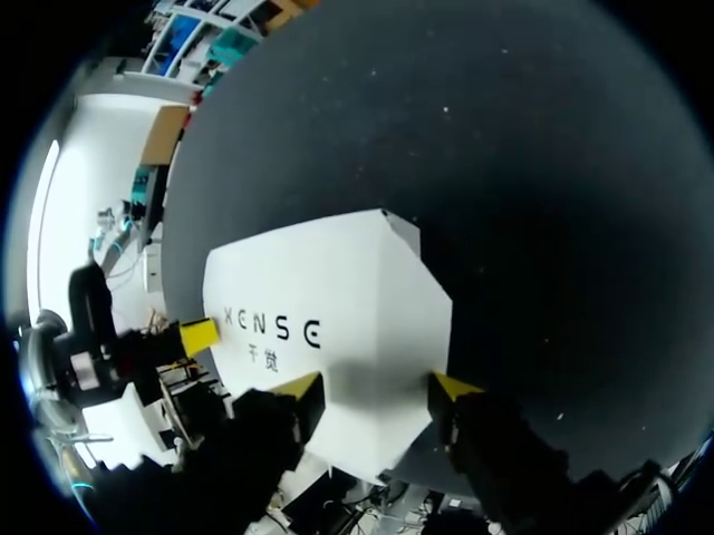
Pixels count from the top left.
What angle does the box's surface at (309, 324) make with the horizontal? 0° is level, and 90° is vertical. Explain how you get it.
Normal (right, down, forward): (-0.53, -0.01, -0.85)
Up: (-0.53, 0.00, -0.85)
Result: 1 deg

